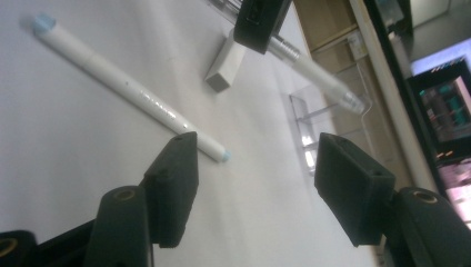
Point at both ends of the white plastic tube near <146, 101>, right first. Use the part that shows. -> <228, 159> and <33, 21>
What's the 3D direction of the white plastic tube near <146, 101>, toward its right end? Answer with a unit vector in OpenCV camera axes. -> (0.65, 0.53, 0.55)
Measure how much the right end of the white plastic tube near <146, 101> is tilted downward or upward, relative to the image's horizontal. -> 35 deg downward
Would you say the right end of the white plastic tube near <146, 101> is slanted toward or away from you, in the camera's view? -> away from me
